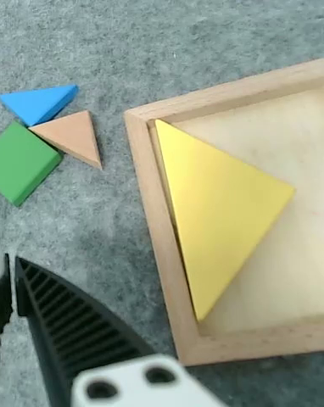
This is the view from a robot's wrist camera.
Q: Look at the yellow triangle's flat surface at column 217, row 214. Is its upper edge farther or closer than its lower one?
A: Farther
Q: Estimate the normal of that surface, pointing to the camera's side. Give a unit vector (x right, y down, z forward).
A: x=-0.01, y=-0.37, z=-0.93
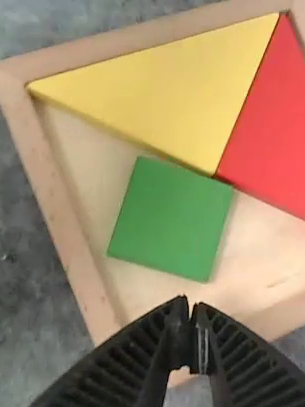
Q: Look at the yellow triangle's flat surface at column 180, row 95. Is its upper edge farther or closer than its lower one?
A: Farther
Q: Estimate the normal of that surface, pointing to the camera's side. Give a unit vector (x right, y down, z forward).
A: x=0.05, y=-0.21, z=-0.98
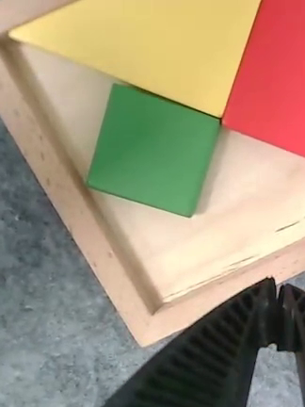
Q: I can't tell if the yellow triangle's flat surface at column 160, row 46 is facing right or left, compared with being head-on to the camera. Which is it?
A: Left
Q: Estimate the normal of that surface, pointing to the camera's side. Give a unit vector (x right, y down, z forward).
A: x=-0.22, y=0.10, z=-0.97
